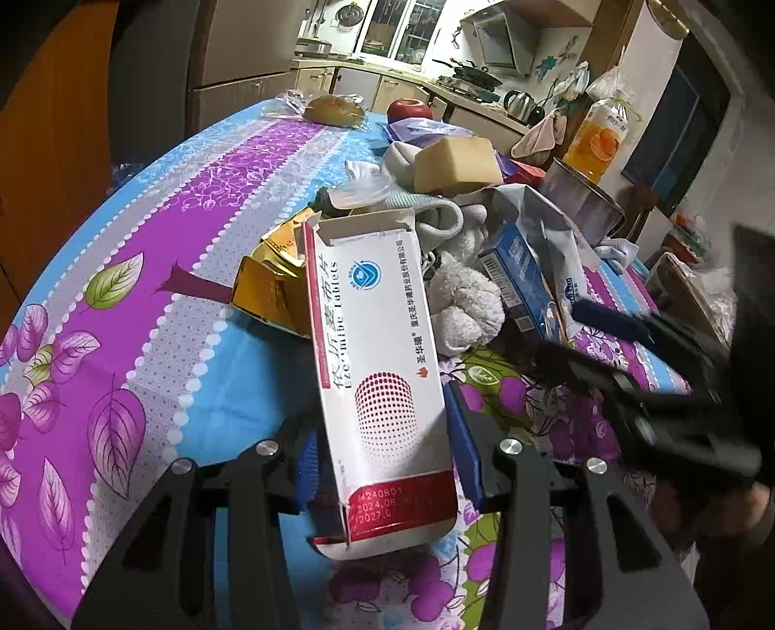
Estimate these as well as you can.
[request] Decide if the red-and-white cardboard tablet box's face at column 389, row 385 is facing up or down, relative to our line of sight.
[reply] Up.
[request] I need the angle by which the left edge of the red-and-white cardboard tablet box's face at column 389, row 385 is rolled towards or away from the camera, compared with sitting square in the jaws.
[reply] Towards by 12 degrees.
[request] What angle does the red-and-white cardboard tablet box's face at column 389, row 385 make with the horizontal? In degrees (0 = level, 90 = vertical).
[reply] 18 degrees.
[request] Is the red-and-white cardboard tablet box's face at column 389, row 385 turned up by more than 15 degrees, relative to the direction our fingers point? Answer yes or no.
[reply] Yes.
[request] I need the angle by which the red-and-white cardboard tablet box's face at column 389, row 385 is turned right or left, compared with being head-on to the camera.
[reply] Right by 13 degrees.
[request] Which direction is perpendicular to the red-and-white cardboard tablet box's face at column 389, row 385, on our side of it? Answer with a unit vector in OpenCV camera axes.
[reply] [0.21, -0.38, -0.90]
